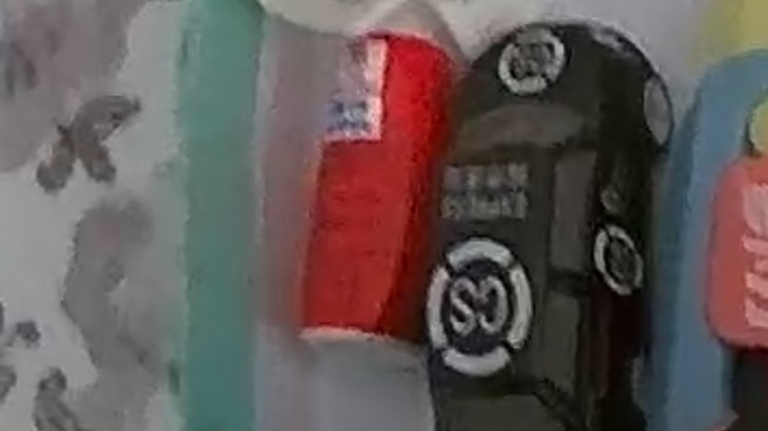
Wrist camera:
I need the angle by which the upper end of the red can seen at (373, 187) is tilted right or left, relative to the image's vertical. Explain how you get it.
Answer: Ends: upper (400, 31); lower (353, 344)
Result: Right by 8°
